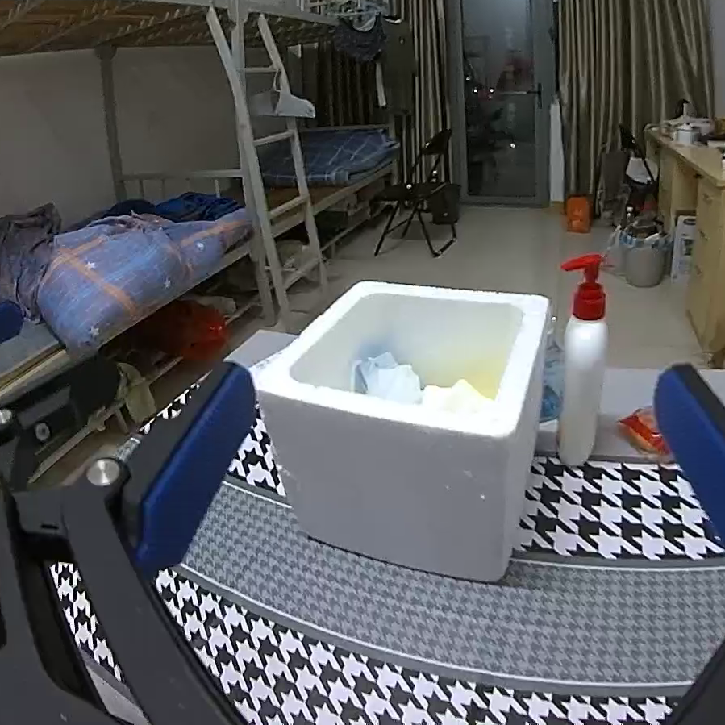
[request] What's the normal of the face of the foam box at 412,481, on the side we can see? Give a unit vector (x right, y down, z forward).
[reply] (-0.43, 0.52, -0.74)
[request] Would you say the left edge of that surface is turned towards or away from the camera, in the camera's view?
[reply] away from the camera
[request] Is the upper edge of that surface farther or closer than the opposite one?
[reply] closer
